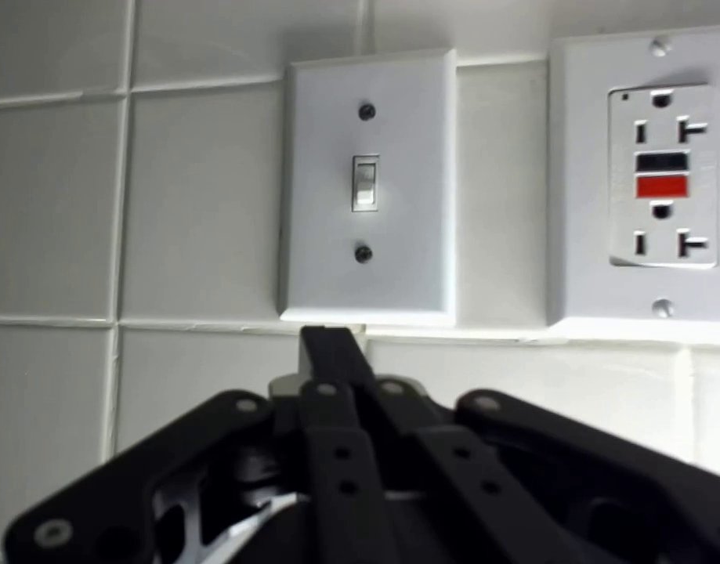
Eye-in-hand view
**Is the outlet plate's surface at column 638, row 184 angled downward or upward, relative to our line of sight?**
up

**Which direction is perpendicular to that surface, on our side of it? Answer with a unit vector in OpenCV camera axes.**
(-0.05, -0.13, -0.99)

